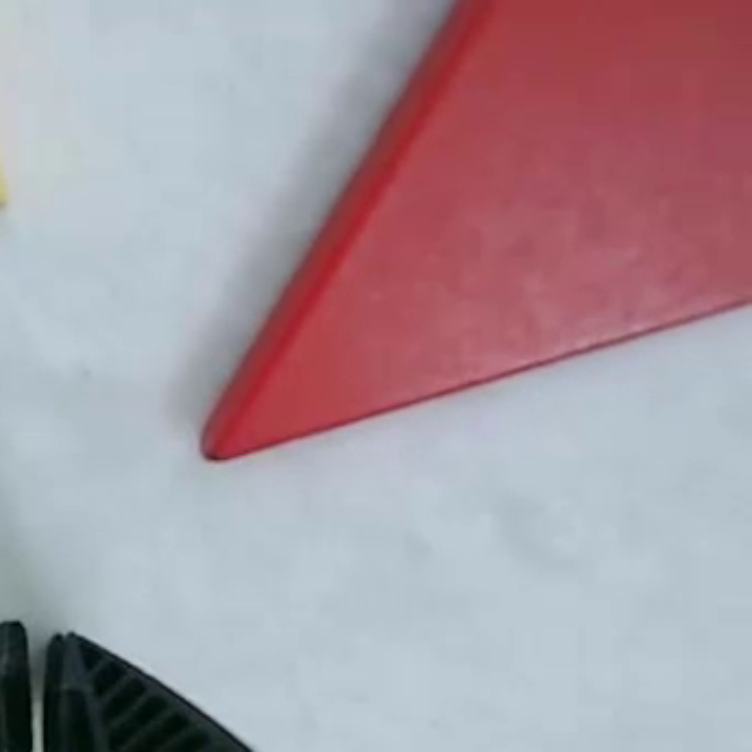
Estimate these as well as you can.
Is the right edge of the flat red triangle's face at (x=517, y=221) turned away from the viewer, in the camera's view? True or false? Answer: True
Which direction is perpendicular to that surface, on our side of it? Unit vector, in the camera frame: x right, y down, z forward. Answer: [0.26, 0.19, -0.95]
